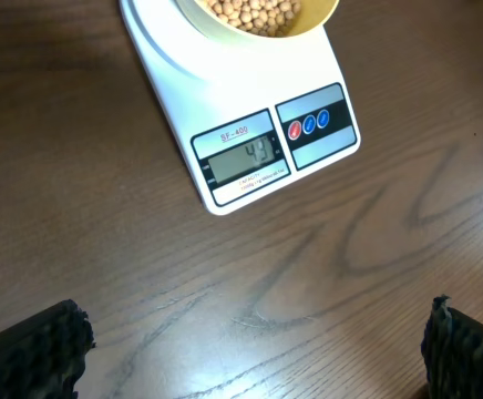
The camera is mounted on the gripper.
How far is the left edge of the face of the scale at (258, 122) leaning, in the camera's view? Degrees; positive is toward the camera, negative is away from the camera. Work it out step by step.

Normal (right, down, forward): [0.37, 0.04, -0.93]
Result: 24

